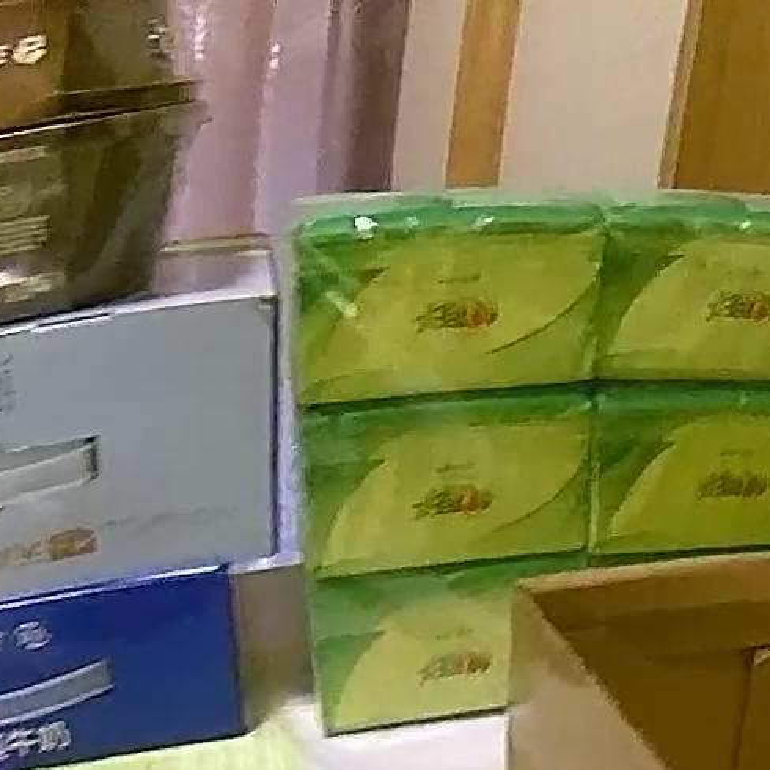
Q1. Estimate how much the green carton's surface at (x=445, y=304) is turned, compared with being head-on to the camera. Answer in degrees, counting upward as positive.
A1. -8

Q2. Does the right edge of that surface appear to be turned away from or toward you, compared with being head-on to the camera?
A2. Away

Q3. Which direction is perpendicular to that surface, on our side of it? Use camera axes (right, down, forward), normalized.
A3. (0.12, 0.20, -0.97)

